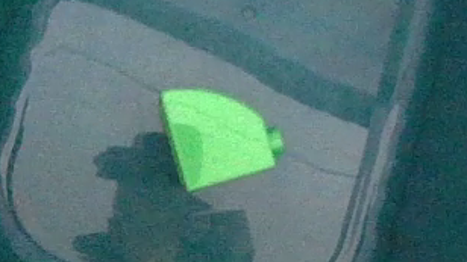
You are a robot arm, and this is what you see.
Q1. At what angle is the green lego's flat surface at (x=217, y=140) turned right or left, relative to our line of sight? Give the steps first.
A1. Normal (right, down, forward): (0.07, -0.05, -1.00)
Result: right by 2 degrees

